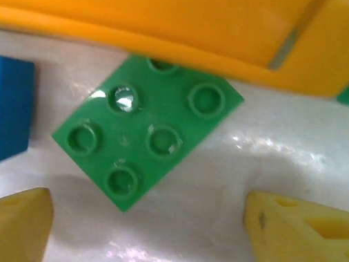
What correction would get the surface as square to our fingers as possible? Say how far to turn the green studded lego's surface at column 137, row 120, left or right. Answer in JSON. {"turn": "right", "degrees": 9}
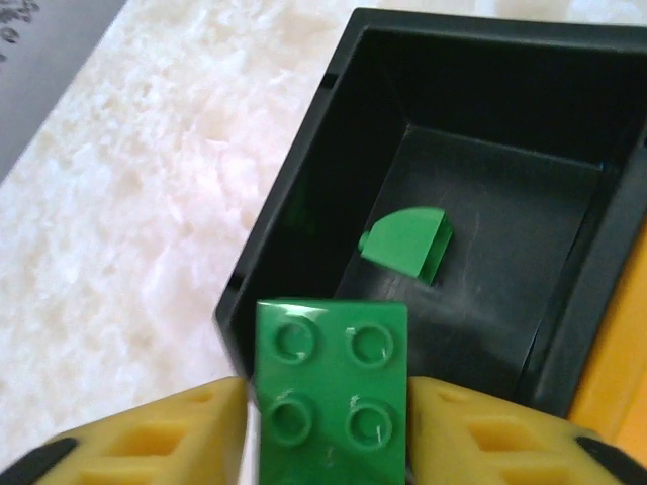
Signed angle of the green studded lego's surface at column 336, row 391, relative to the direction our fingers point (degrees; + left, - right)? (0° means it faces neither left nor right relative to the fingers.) 1
